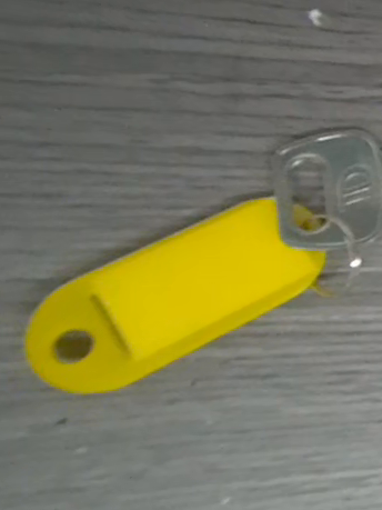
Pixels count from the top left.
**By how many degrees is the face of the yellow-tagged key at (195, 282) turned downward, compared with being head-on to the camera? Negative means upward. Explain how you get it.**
Normal (right, down, forward): [-0.27, 0.00, -0.96]
Result: 2

